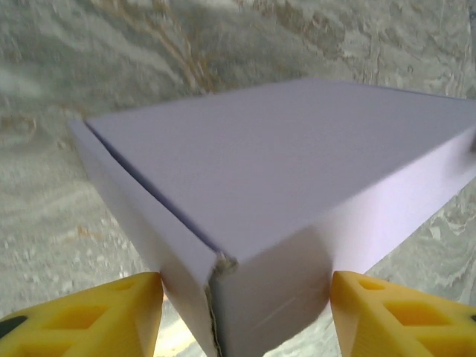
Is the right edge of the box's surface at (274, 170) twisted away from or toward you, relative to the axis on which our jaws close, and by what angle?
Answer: 1 degree toward
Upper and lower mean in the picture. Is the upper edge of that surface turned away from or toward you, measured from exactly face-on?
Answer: away
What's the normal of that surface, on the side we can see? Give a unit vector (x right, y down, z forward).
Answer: [-0.03, -0.87, -0.49]
